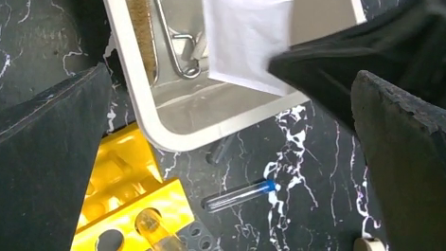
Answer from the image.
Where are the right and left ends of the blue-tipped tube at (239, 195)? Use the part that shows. (275, 184) and (202, 207)
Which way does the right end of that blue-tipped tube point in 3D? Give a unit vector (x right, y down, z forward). [0.91, -0.22, 0.34]
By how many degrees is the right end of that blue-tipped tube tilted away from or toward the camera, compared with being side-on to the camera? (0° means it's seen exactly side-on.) Away by 20 degrees.
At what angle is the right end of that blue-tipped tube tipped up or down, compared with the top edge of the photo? Up by 18 degrees.
